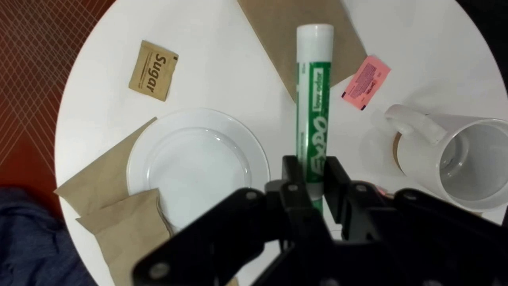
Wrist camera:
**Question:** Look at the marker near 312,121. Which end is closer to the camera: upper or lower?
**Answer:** Upper.

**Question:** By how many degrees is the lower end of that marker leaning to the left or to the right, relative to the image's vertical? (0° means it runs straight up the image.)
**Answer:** 0 degrees.

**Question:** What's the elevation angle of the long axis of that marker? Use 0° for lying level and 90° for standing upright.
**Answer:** 5 degrees.

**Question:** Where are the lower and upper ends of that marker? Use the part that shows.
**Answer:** 312,213 and 312,24

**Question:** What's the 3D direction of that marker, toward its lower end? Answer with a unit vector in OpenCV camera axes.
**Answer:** [0.04, 0.97, 0.22]

